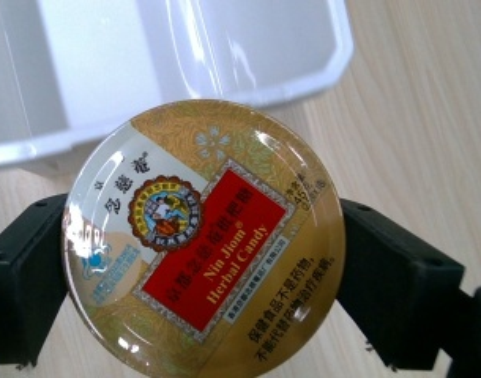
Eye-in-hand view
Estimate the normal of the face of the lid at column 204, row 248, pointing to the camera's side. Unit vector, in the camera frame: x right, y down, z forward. (0.25, -0.05, -0.97)
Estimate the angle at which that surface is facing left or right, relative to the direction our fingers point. Right by 2 degrees
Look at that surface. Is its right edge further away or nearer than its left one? Further away
